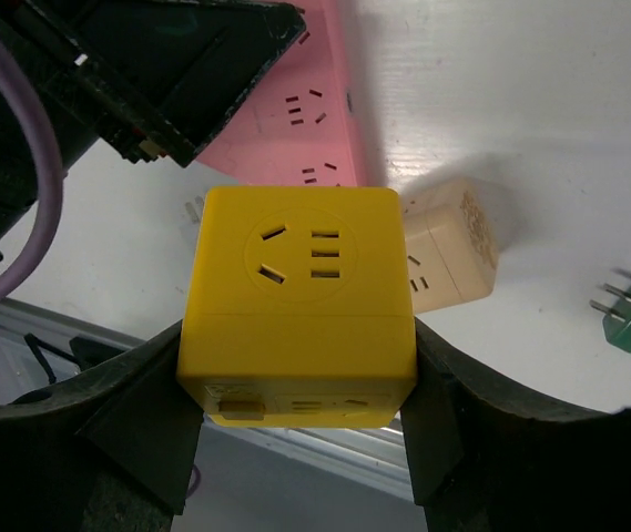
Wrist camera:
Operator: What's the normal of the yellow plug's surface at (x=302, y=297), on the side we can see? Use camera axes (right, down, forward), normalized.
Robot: (0.01, -0.51, -0.86)
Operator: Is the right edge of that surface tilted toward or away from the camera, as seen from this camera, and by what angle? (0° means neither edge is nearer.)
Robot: Toward by 1°
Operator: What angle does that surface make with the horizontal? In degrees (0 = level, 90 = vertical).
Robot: 64°
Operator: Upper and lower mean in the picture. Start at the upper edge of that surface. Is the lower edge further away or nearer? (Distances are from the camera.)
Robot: Nearer
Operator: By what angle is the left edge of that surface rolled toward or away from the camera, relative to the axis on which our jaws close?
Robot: Toward by 1°
